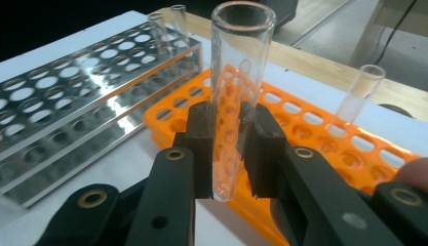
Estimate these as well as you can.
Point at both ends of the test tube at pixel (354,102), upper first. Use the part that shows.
(376,65) and (334,136)
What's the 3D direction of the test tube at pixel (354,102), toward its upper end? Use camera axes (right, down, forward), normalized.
(-0.14, -0.56, -0.82)
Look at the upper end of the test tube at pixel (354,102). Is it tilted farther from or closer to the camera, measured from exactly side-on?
Closer to the camera.
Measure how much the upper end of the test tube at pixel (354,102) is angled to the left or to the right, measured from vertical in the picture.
30° to the right.
